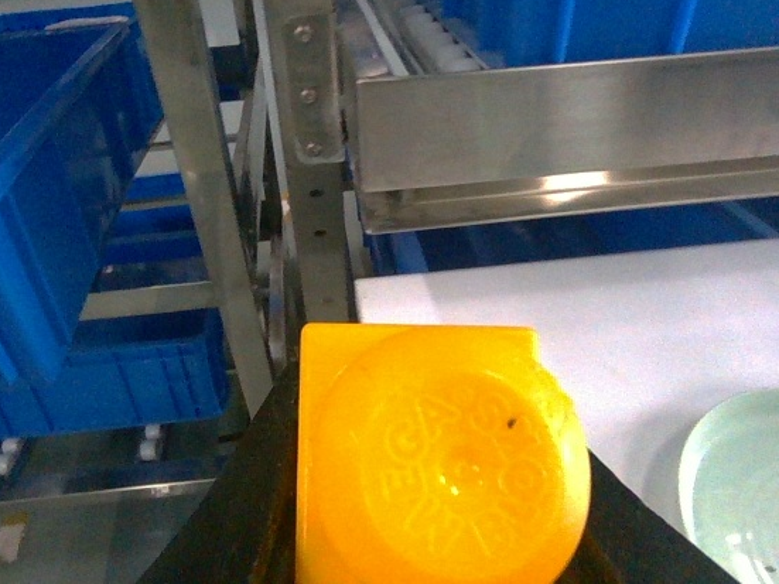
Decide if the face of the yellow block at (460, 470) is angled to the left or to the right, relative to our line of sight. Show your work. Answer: Normal (right, down, forward): [0.10, -0.29, -0.95]
Result: right
